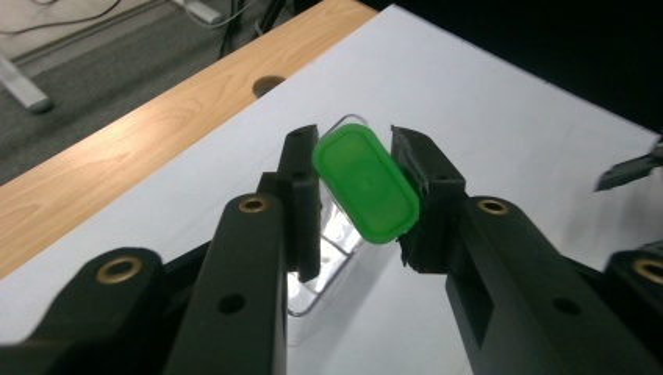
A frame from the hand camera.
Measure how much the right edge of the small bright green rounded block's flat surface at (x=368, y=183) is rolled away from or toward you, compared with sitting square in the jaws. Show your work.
Normal (right, down, forward): (-0.04, -0.02, -1.00)
Line between the fingertips: (1.00, 0.00, 0.00)
Result: Toward me by 2 degrees.
